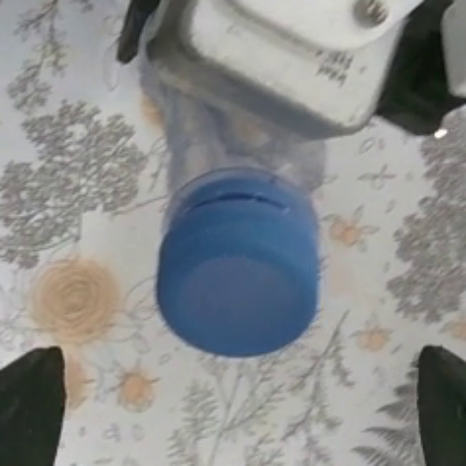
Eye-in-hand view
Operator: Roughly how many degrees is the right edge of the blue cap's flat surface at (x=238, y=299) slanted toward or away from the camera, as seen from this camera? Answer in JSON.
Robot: {"direction": "away", "degrees": 5}
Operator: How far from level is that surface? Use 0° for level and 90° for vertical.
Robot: 31 degrees
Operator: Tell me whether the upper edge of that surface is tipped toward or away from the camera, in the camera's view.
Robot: toward
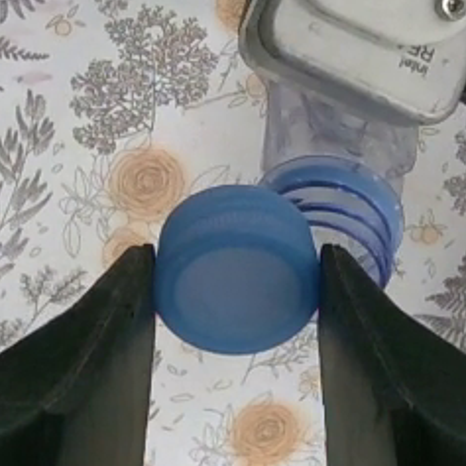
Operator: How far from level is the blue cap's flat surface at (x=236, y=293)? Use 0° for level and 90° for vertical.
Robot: 17 degrees
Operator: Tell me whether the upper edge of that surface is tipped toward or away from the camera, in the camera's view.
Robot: toward
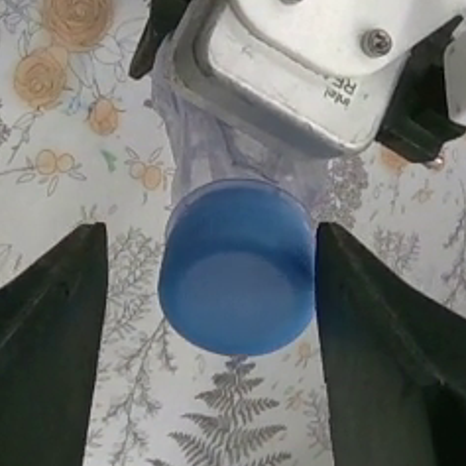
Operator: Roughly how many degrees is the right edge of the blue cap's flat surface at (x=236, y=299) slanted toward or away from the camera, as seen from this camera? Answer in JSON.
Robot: {"direction": "away", "degrees": 1}
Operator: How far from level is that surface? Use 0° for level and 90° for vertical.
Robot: 38 degrees
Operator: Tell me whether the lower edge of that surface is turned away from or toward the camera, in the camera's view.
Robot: away
